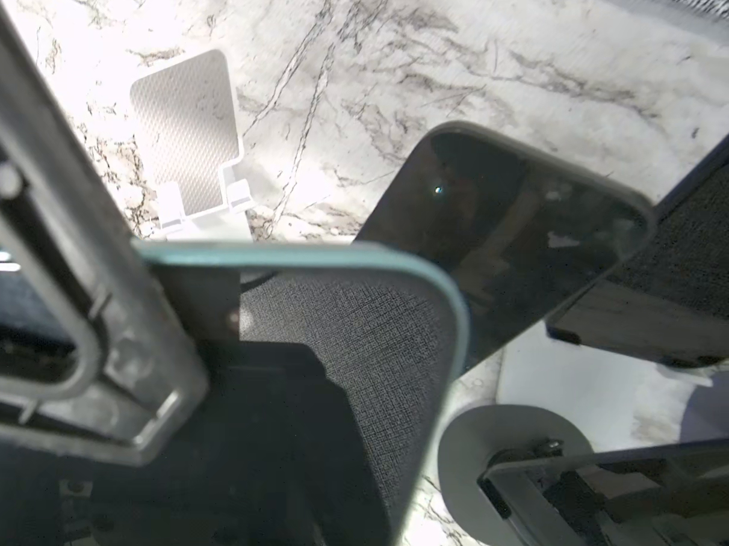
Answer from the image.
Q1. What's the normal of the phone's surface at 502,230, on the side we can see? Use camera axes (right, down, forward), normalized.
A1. x=-0.29, y=0.51, z=-0.81

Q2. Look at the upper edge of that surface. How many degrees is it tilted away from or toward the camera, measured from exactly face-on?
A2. Toward by 27 deg

